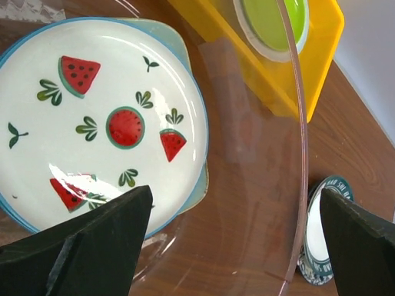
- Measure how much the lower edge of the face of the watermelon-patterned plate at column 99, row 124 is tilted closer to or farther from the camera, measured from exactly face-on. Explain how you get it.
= Normal (right, down, forward): x=0.64, y=0.00, z=-0.77
Result: 3° closer to the camera
